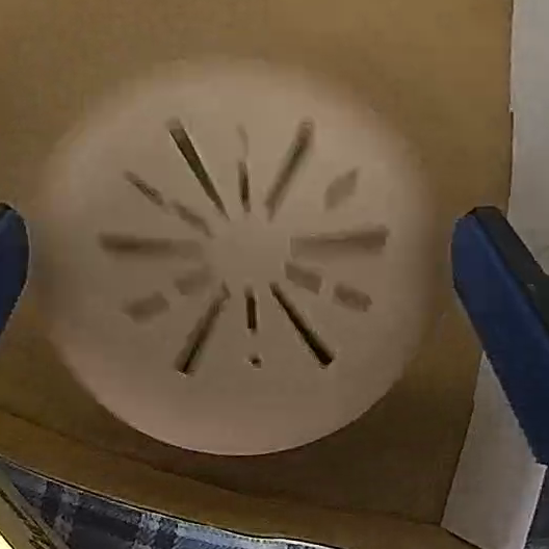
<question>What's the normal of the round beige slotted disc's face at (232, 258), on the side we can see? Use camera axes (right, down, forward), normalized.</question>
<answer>[0.07, -0.07, -0.99]</answer>
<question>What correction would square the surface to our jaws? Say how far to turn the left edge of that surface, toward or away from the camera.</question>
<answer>0°</answer>
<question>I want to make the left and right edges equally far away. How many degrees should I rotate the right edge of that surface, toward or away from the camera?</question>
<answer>Turn it 1° toward the camera</answer>
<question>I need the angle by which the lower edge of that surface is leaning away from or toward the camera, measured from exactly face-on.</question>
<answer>5° toward the camera</answer>
